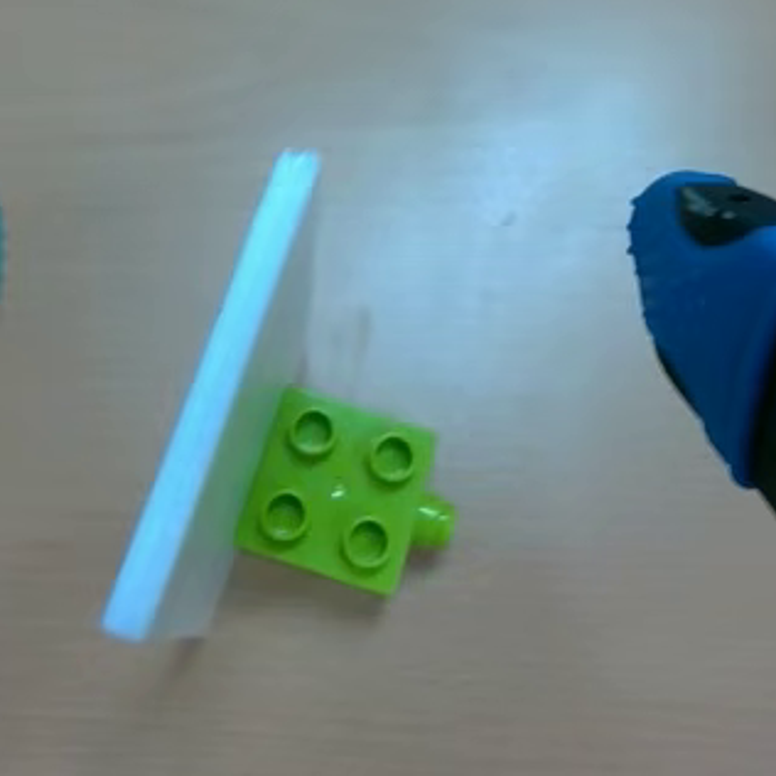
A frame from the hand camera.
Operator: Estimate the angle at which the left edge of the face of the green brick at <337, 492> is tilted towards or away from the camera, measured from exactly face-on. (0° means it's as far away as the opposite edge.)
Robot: Towards the camera by 3 deg
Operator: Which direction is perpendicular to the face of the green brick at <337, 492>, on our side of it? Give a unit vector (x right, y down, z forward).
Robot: x=0.11, y=-0.10, z=-0.99
